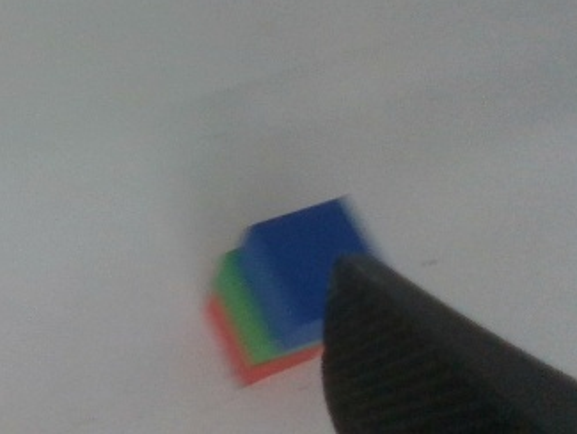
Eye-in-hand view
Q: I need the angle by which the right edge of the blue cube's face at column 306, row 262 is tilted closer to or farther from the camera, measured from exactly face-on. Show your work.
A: Normal (right, down, forward): x=0.18, y=-0.39, z=-0.90
Result: 13 degrees farther from the camera.
